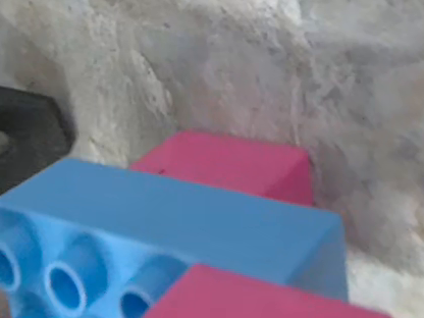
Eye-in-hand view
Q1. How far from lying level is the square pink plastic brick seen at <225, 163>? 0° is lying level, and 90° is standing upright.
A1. 7 degrees

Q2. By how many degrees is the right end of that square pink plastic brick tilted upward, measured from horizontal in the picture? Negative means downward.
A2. -9

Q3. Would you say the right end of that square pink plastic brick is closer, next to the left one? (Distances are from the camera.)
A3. yep

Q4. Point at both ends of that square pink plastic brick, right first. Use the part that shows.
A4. <316, 177> and <134, 149>

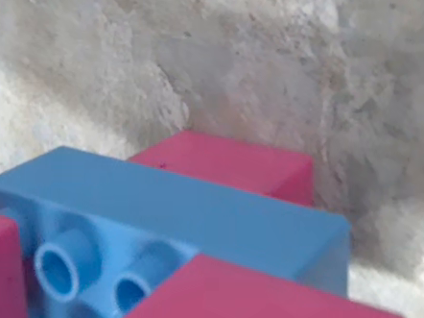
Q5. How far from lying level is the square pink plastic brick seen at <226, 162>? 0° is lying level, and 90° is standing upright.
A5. 1 degree

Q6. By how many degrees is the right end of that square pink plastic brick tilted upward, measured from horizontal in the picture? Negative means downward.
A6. -13

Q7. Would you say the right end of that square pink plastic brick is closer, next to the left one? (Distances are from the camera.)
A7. yep

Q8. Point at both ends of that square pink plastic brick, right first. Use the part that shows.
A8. <316, 182> and <134, 141>

